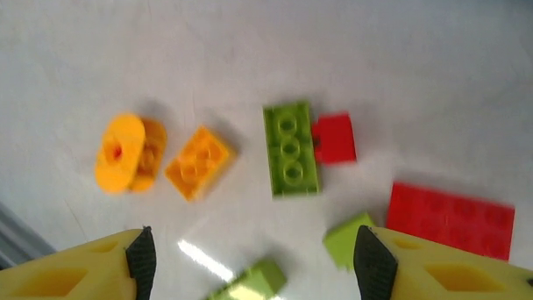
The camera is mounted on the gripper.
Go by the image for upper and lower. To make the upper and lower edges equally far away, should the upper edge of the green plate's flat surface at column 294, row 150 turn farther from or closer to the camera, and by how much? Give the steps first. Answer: Normal (right, down, forward): [-0.34, -0.05, -0.94]
Result: Turn it 3 degrees closer to the camera
